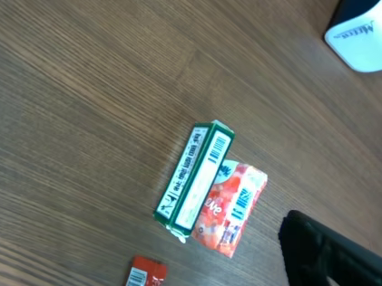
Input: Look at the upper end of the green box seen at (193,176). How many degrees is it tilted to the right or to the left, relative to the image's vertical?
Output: 24° right
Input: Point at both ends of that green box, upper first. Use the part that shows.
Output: (217,120) and (167,233)
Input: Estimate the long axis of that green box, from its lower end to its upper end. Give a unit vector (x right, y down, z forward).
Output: [0.40, -0.90, 0.16]
